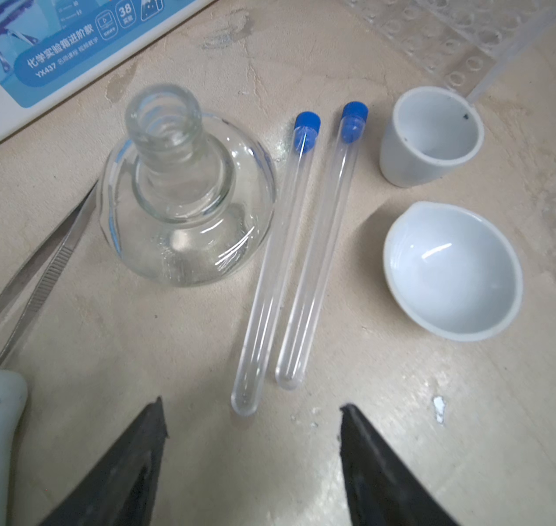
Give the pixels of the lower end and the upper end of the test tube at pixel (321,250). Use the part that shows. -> (286,389) and (357,101)
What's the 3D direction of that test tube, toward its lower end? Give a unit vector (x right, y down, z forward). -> x=-0.28, y=0.93, z=-0.23
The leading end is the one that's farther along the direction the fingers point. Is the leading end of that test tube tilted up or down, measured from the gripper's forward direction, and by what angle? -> 50 degrees up
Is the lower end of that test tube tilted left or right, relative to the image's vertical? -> Left
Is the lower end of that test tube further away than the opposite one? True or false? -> False
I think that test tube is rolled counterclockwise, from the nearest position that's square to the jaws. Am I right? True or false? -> False
